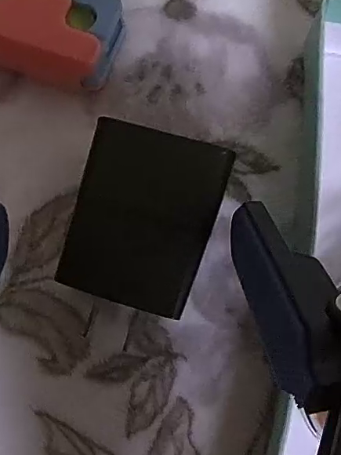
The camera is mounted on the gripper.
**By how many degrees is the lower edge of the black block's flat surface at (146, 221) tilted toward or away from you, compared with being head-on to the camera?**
Toward by 3°

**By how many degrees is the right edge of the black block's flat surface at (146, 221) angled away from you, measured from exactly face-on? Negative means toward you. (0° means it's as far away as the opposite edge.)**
-5

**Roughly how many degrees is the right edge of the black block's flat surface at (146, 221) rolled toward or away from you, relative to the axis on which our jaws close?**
Toward by 9°

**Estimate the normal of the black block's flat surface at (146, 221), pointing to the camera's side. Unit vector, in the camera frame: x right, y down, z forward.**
x=-0.05, y=-0.03, z=-1.00

